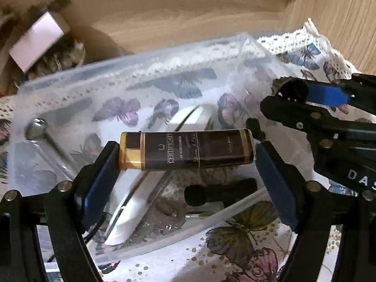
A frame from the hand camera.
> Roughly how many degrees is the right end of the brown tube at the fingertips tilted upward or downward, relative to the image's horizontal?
upward by 2 degrees
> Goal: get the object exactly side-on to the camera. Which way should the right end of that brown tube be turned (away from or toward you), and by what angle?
turn it toward me by 7 degrees
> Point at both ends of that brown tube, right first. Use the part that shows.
(253,146) and (118,151)
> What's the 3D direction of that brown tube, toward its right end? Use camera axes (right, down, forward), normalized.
x=0.99, y=-0.04, z=0.12
